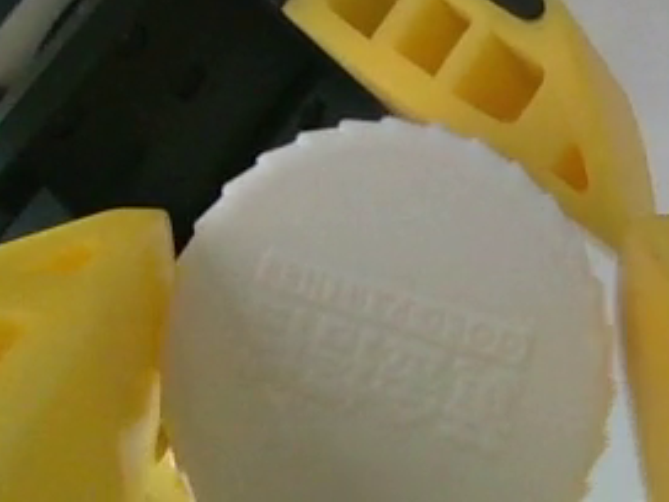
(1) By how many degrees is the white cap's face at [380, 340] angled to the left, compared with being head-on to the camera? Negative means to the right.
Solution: 9
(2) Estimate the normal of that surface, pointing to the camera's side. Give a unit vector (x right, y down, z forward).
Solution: x=-0.19, y=-0.07, z=-0.98
